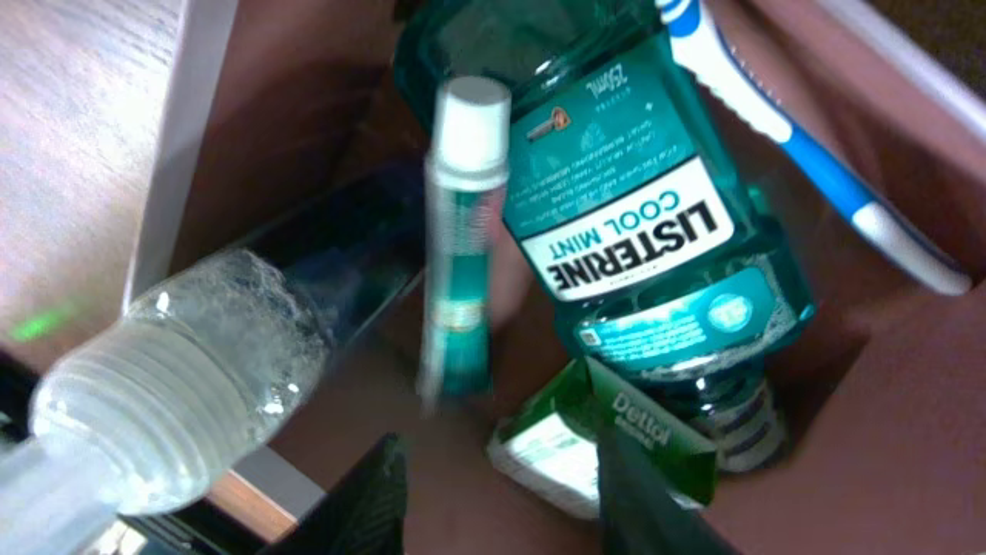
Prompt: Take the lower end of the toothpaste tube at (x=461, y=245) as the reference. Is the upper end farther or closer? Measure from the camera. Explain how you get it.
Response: Ends: upper (x=470, y=76); lower (x=452, y=409)
Axis, lower to upper (right, down, forward): x=0.09, y=-0.71, z=-0.70
Result: closer

